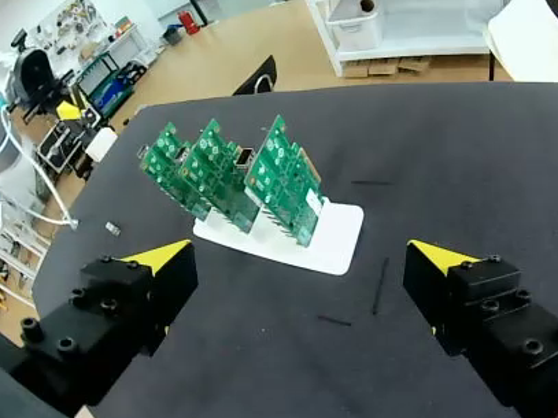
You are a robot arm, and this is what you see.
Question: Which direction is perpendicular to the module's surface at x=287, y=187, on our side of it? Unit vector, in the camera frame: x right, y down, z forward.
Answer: [0.82, 0.14, -0.55]

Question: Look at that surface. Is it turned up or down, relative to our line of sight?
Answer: down

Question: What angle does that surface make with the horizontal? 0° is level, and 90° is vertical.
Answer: 89 degrees

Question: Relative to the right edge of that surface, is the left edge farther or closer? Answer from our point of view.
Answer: closer

